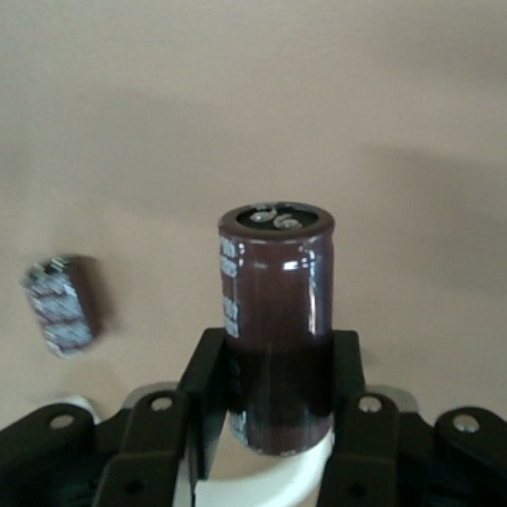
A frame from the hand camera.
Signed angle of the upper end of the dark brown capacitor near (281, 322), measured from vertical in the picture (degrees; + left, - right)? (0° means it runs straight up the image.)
4

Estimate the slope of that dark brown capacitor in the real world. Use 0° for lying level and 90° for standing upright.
10°

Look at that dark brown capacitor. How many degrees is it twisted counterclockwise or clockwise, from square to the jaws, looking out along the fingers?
2° counterclockwise

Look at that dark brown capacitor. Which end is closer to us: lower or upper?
the upper end

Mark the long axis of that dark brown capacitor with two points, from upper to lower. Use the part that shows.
(273, 202) and (289, 455)

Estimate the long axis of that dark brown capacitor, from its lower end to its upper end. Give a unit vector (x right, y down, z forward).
x=-0.07, y=-0.95, z=-0.30

